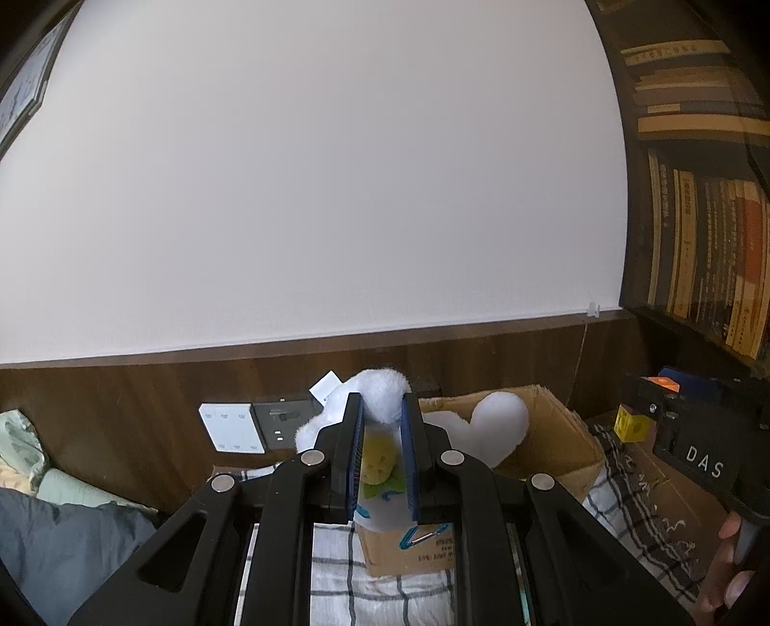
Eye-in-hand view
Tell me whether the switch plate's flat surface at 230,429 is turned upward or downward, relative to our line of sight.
Down.
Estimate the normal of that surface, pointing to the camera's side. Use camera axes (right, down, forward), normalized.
x=0.10, y=0.32, z=-0.94
